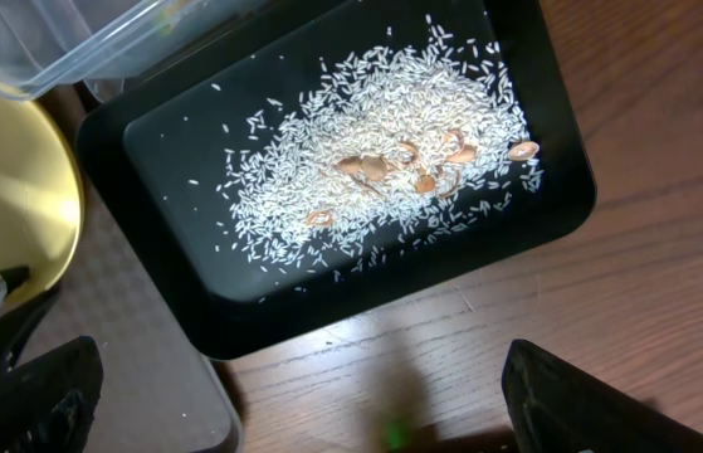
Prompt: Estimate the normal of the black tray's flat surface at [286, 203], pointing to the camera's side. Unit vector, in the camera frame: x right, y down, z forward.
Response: (0.01, 0.30, -0.95)

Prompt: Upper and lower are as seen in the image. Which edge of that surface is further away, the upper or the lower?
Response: Lower.

